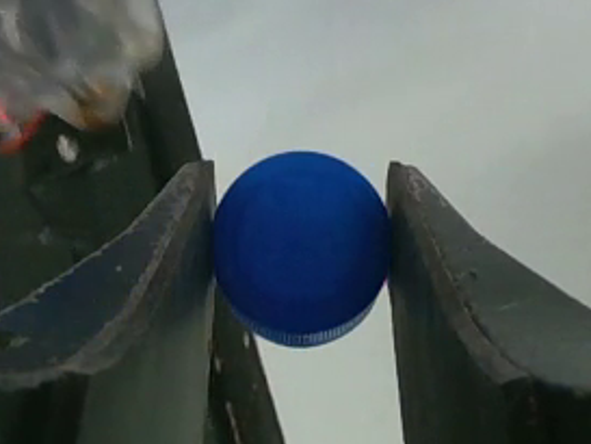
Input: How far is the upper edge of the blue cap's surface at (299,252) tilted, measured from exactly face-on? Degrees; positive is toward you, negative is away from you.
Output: -7
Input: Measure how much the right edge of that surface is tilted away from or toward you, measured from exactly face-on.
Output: 1 deg toward me
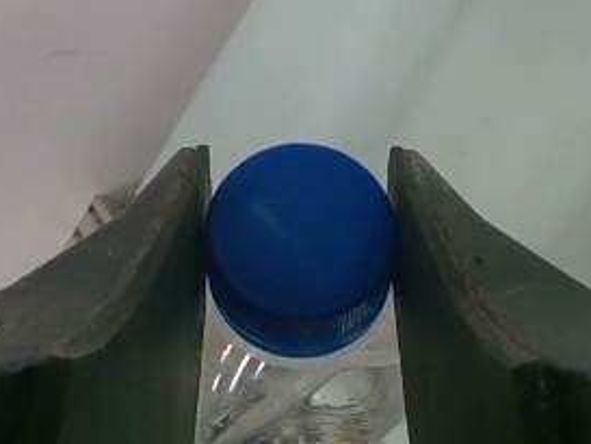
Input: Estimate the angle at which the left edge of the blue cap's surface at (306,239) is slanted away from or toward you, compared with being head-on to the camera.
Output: 2 deg toward me
